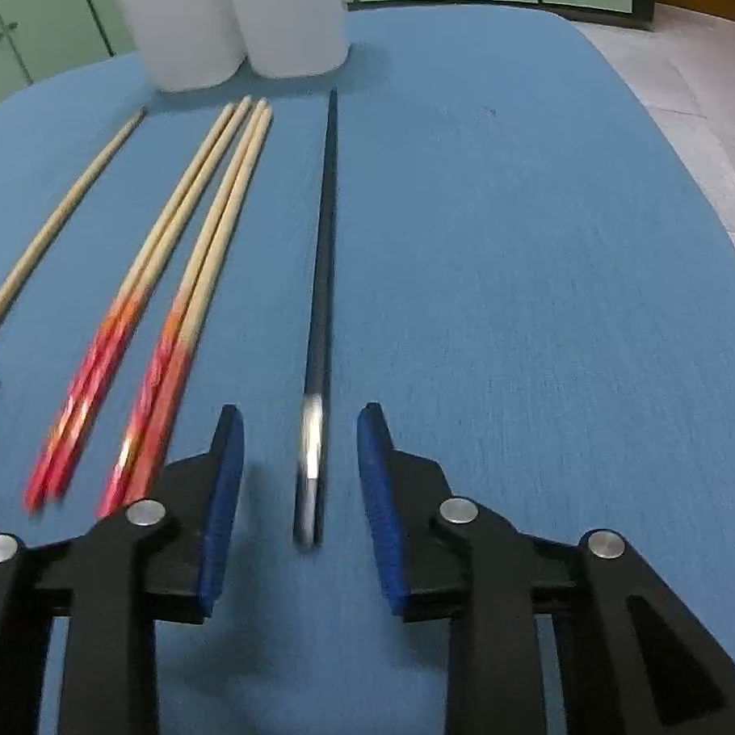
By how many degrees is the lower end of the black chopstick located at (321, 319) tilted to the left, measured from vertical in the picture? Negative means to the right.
4

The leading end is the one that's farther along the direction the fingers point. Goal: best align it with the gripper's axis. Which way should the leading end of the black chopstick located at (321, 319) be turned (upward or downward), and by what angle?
Turn it 34° downward

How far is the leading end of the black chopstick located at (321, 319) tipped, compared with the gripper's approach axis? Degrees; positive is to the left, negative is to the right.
-5

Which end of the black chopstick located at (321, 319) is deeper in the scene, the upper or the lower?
The upper end

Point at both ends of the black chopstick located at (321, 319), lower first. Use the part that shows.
(305, 549) and (334, 89)

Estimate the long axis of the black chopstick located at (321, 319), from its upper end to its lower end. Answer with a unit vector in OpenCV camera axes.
[0.00, 0.85, -0.53]

